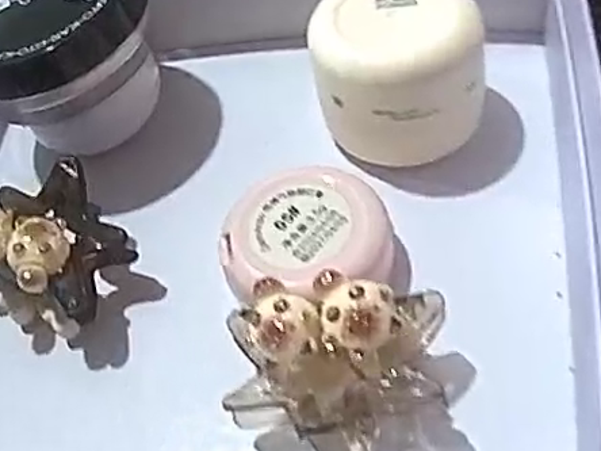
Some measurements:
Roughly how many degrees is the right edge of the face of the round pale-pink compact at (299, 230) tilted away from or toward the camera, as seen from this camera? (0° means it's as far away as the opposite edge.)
Toward the camera by 11°.

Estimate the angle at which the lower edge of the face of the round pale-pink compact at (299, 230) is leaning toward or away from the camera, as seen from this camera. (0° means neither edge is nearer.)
Toward the camera by 34°.

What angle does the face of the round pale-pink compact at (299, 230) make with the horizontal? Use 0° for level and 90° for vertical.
1°.

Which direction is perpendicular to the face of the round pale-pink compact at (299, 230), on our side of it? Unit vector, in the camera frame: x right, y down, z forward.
[-0.16, -0.56, -0.81]

